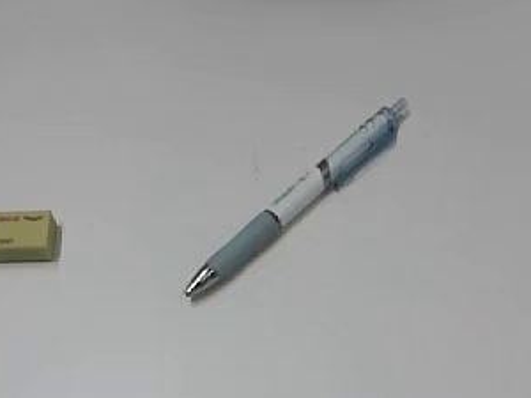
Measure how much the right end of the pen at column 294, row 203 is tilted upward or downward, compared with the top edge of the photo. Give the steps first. Ends: right column 409, row 106; left column 185, row 295
Result: 40 degrees up
